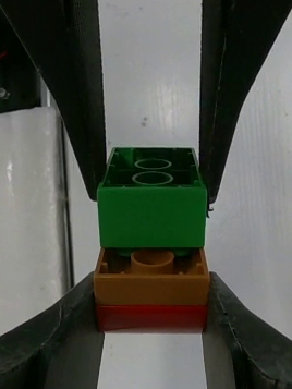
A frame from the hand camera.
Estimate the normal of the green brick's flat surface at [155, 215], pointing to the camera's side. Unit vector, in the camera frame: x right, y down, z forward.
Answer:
x=-0.02, y=0.30, z=-0.96
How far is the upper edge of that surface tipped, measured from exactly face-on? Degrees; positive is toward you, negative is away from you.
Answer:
20
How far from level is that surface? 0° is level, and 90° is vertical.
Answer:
32°
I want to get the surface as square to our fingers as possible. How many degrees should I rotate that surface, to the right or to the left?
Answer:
Turn it 2° left
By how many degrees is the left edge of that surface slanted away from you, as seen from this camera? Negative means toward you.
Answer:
0
